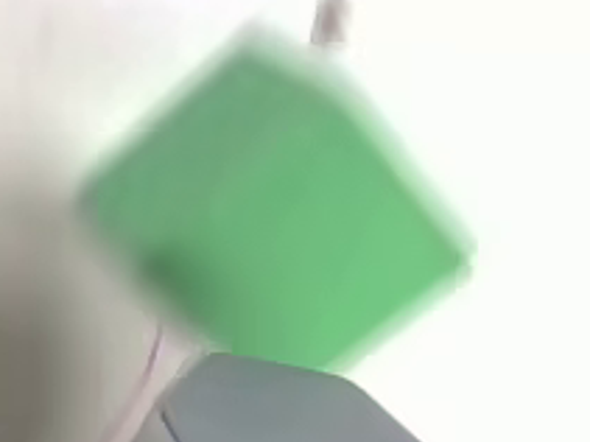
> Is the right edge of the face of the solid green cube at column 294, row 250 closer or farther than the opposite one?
Farther
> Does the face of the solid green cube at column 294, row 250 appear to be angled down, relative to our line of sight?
Yes
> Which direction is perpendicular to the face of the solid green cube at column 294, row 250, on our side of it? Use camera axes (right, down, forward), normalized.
x=0.39, y=0.28, z=-0.88
